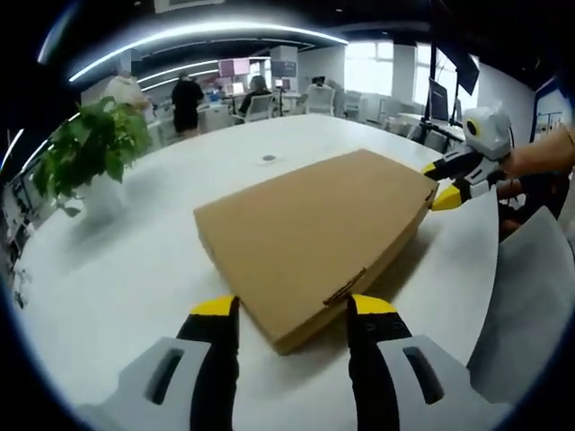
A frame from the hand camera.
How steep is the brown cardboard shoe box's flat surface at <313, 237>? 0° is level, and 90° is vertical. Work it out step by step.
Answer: Normal (right, down, forward): [-0.02, -0.77, -0.64]
Up: [-0.04, -0.78, -0.63]
Result: 1°
